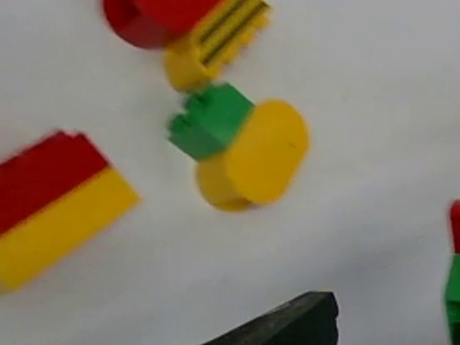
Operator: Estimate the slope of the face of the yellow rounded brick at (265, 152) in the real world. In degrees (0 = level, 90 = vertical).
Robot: 0°
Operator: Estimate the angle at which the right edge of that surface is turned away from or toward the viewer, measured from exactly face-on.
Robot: away by 34°
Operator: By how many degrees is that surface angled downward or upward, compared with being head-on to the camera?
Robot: up by 14°
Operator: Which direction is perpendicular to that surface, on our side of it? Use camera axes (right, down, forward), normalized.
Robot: (0.50, -0.19, -0.84)
